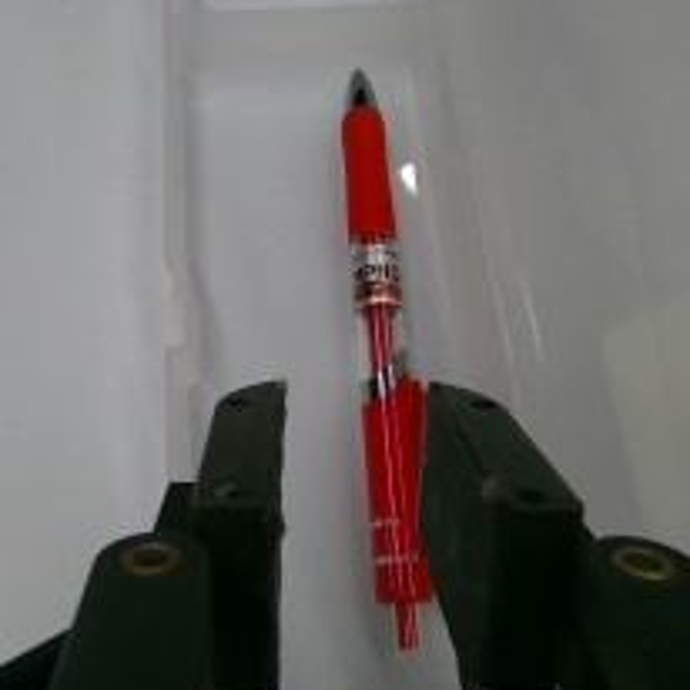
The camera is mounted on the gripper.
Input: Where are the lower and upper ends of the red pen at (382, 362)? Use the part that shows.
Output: (406, 648) and (357, 71)
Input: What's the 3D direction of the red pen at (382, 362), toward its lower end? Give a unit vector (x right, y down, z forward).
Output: (0.06, 0.92, -0.38)
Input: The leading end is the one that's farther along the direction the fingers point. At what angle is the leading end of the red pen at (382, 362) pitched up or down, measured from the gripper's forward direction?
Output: 53 deg up.
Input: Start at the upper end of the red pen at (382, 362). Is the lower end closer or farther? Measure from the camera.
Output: Closer.
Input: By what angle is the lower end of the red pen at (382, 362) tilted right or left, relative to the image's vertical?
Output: 5 deg right.
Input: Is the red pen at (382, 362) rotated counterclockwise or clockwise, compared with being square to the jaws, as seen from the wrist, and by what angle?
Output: 2 deg counterclockwise.
